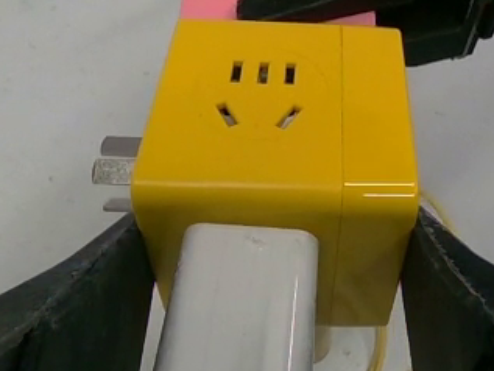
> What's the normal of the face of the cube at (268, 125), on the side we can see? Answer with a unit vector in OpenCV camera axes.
[-0.06, -0.59, -0.81]
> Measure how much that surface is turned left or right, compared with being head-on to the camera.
2° left
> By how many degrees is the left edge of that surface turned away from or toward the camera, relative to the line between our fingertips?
1° toward
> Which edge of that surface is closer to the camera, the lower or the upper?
Lower
